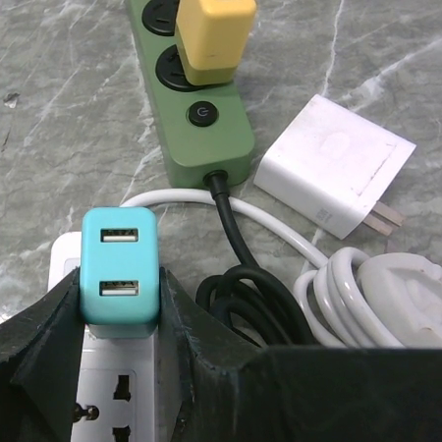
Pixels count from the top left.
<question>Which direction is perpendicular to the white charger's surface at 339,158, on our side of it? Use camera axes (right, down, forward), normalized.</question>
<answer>x=0.08, y=-0.40, z=-0.91</answer>
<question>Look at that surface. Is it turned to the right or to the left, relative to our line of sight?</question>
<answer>To the right.</answer>
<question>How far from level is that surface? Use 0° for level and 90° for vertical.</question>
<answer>2 degrees.</answer>
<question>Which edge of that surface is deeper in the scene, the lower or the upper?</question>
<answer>The upper edge.</answer>
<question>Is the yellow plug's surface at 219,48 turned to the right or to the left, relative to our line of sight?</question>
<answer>To the right.</answer>
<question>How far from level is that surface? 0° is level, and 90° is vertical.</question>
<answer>90 degrees.</answer>
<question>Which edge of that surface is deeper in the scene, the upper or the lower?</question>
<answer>The lower edge.</answer>
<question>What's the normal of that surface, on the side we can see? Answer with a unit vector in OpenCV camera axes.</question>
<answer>x=0.18, y=0.91, z=-0.38</answer>
